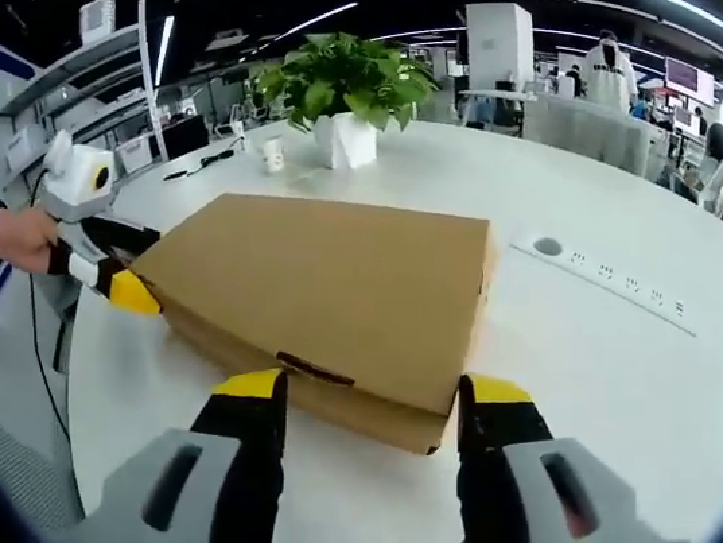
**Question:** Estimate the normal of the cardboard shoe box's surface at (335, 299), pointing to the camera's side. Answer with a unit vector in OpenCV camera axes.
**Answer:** (-0.13, -0.73, -0.67)

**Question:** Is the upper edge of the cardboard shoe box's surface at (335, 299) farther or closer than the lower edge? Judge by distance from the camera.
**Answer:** farther

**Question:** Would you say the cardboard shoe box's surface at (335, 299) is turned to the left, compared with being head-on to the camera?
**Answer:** yes

